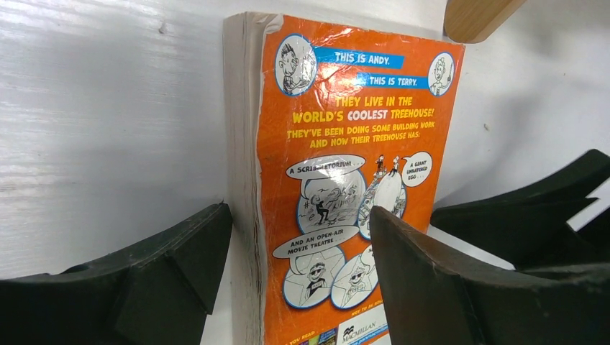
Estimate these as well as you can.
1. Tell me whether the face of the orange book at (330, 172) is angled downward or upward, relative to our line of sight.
Down.
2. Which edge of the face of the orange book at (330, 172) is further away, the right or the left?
Right.
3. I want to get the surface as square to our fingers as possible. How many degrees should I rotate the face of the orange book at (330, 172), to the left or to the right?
Turn it 38 degrees left.
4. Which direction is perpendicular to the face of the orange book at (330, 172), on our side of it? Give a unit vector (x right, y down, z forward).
[0.54, 0.30, -0.79]
